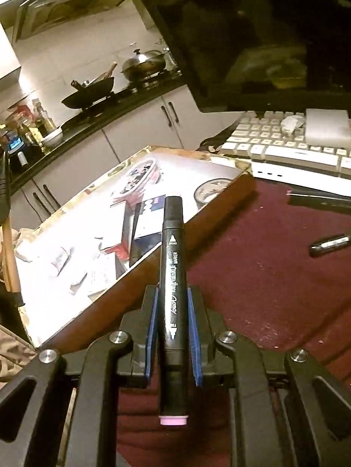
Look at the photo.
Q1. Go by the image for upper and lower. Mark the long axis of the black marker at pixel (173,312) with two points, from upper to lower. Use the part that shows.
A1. (172,196) and (175,425)

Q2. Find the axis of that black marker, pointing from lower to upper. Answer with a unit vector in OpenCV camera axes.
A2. (-0.02, -0.78, 0.63)

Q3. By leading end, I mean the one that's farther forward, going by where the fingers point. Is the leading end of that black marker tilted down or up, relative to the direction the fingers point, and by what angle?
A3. Up by 35°

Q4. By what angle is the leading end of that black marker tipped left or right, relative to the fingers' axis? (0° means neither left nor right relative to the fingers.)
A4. Left by 1°

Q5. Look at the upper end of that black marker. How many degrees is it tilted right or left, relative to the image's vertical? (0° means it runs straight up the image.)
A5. Left by 1°

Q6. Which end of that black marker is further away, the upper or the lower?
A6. The upper end

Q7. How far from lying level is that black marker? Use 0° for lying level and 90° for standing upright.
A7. 7°

